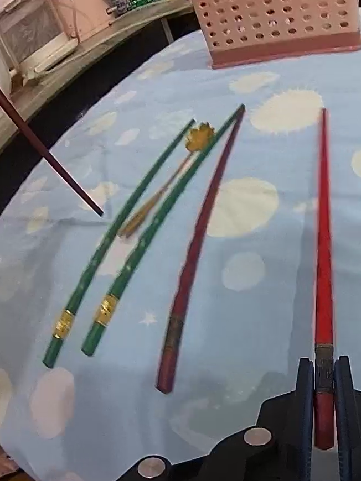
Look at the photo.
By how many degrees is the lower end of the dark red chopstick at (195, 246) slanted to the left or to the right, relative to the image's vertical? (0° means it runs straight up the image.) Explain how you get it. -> Ends: lower (163, 392); upper (244, 106)
Result: To the left by 16 degrees.
